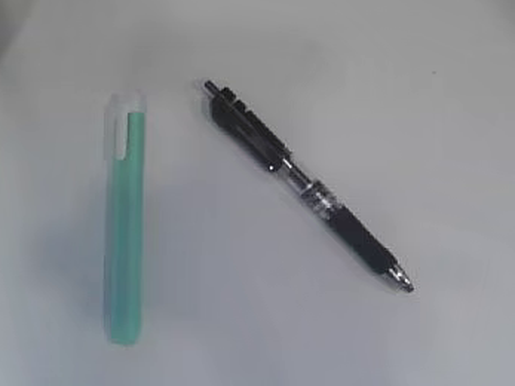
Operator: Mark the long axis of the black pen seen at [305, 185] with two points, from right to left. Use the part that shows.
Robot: [412, 290] and [203, 86]
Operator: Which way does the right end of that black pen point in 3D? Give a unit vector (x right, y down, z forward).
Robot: [0.70, 0.71, 0.01]
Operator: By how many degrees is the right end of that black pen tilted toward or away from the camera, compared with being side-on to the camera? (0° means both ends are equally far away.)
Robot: Away by 3 degrees.
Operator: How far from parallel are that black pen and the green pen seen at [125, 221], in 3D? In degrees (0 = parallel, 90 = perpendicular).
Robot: 46 degrees.
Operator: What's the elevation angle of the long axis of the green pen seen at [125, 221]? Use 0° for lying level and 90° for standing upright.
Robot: 1 degree.
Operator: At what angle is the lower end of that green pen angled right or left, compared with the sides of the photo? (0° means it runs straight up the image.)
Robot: Left by 1 degree.
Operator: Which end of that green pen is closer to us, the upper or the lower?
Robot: Lower.
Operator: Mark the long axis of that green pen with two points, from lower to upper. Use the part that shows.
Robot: [122, 345] and [128, 92]
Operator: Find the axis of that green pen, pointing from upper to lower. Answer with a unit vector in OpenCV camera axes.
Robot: [0.03, 0.94, -0.34]
